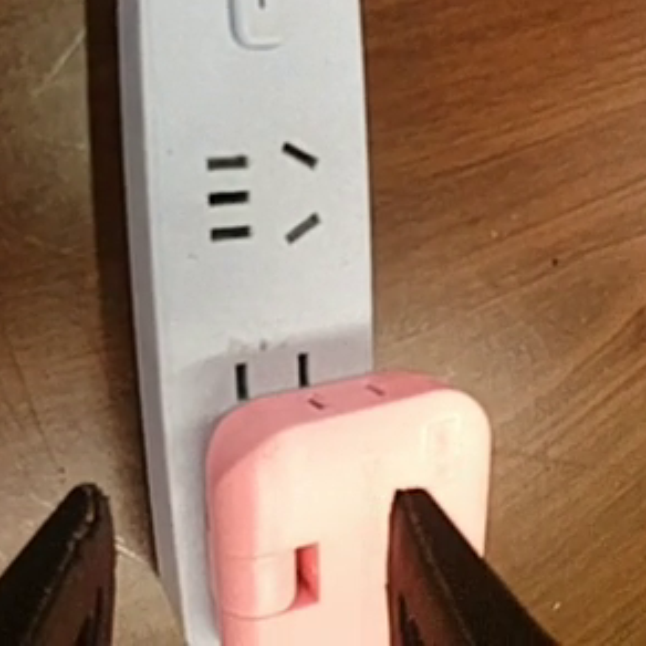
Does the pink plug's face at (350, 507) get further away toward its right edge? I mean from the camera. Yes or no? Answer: yes
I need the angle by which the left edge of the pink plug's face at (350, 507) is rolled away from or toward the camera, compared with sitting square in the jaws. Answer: 20 degrees toward
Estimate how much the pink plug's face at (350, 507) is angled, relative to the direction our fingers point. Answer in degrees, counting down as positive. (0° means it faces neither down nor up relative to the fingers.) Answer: -26
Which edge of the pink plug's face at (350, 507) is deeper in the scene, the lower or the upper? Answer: lower
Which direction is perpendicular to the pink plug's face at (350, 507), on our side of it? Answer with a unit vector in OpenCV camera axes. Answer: (0.43, 0.20, -0.88)
